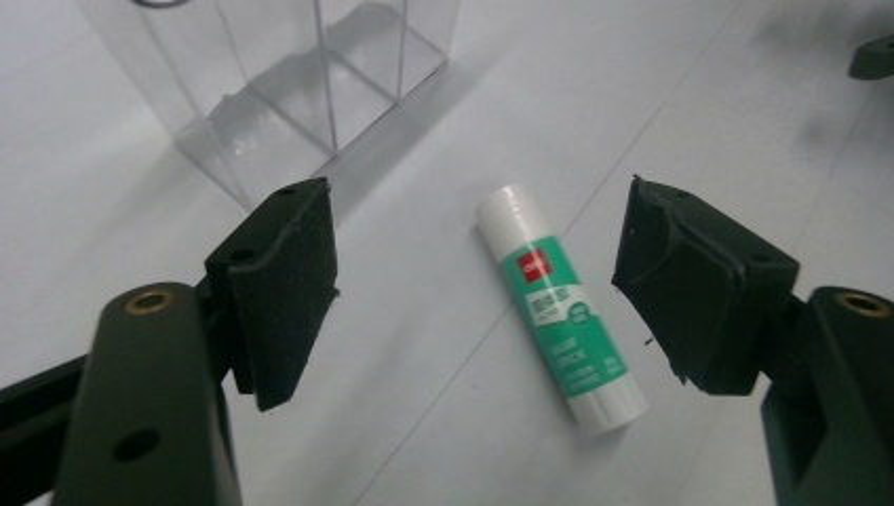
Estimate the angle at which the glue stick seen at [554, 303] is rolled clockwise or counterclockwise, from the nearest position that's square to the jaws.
27° CCW.
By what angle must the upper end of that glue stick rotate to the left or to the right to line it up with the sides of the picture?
Turn it 26° right.
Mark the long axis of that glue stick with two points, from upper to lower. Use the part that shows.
[499, 190] and [615, 428]
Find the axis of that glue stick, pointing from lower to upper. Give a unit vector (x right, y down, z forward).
(-0.38, -0.88, 0.27)
